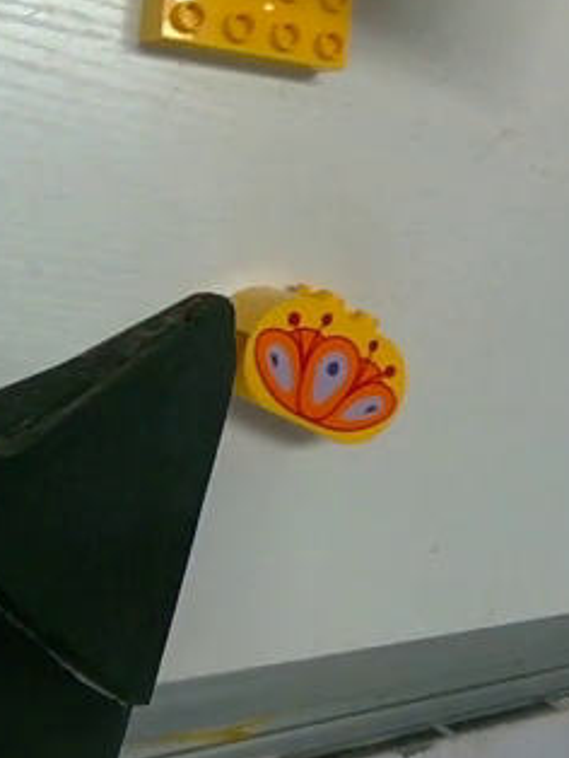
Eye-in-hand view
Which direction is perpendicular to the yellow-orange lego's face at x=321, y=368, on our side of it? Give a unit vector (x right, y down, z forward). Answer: (0.46, 0.18, -0.87)
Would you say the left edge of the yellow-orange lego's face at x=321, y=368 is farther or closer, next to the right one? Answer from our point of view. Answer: Closer.
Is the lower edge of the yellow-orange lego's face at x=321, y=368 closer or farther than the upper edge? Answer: Farther.
